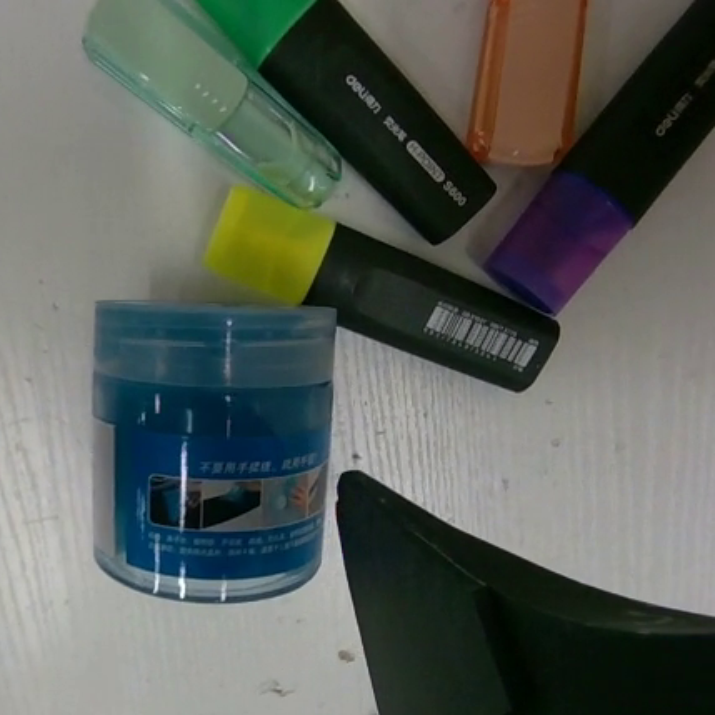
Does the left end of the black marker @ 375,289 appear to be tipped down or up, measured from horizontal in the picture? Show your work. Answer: Ends: left 217,223; right 546,362
Result: Up.
